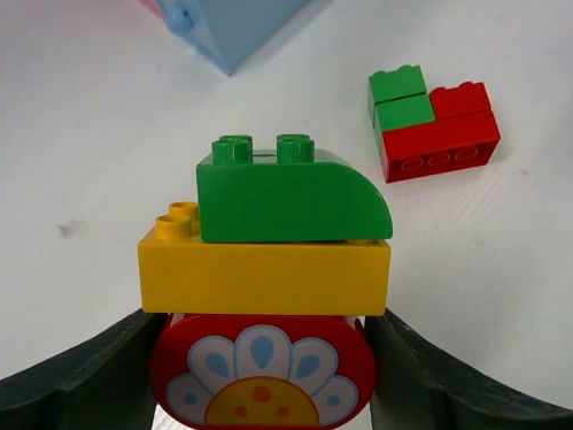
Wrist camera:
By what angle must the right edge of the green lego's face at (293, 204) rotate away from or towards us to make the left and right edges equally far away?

turn it 3° towards us

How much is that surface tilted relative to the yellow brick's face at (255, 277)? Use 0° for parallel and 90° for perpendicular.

4°

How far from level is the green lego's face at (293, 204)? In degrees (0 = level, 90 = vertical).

33°

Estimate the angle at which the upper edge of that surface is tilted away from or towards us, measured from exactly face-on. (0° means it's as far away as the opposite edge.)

8° towards us

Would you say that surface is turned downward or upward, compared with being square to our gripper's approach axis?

upward

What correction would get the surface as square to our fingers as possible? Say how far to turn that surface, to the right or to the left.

turn it 2° to the left

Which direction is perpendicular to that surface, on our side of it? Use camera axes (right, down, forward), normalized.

[0.04, 0.15, -0.99]

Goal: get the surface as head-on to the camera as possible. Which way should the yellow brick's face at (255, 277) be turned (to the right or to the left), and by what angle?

turn it 4° to the right

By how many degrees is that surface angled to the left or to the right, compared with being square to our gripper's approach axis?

1° to the left

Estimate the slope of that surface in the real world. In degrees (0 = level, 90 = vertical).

36°

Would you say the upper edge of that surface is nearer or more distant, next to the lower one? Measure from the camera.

nearer

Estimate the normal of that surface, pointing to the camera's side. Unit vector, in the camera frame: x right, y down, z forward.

[0.00, 0.21, -0.98]

